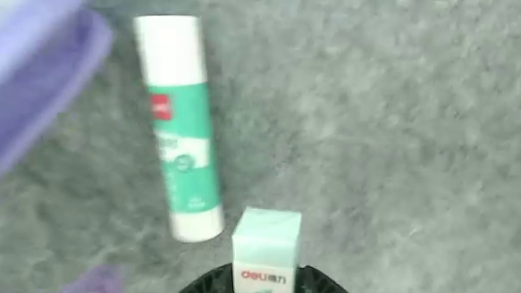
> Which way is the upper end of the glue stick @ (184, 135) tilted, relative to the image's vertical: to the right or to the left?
left
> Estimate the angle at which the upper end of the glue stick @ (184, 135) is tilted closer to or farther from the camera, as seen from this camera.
11° closer
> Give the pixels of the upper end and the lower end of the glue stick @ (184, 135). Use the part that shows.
(167, 15) and (199, 241)
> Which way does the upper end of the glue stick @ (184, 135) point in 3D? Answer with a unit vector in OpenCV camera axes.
[-0.06, -0.97, -0.22]
